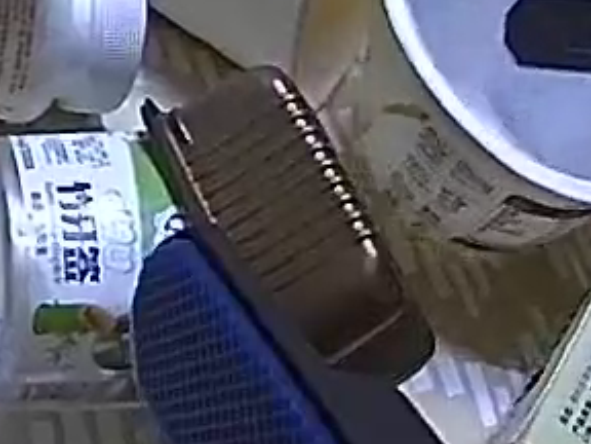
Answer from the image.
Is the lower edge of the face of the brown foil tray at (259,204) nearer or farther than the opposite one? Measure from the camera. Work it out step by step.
Normal (right, down, forward): x=-0.13, y=-0.42, z=-0.90
Result: Nearer
